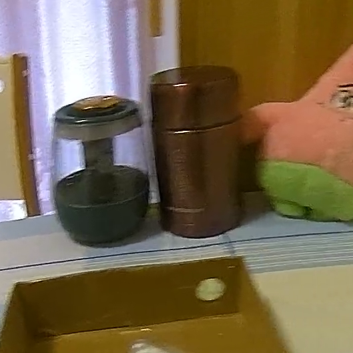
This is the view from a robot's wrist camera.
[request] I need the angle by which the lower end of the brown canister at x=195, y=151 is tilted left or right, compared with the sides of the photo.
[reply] 2° right.
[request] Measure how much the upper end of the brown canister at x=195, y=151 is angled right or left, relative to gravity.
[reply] 0°.
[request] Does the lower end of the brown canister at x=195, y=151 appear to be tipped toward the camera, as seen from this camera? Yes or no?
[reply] No.
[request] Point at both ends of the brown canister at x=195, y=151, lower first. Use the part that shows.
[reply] x=199, y=237 and x=194, y=66
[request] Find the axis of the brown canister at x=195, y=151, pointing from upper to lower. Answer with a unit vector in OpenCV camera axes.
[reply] x=0.06, y=0.95, z=0.29
